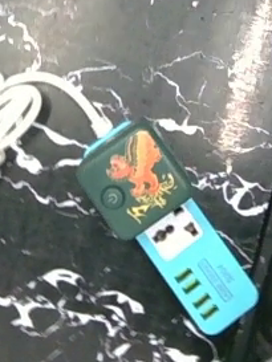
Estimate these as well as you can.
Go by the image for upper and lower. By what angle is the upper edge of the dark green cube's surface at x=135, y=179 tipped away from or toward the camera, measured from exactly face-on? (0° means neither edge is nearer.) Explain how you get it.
Normal (right, down, forward): x=-0.02, y=0.17, z=-0.99
Result: 9 degrees toward the camera.
